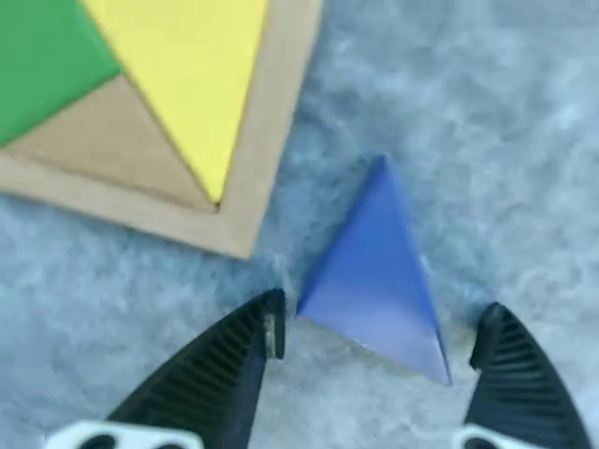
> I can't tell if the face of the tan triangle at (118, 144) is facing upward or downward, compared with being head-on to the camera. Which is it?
Down.
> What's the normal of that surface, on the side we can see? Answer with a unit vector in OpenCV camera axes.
x=-0.05, y=0.38, z=-0.92
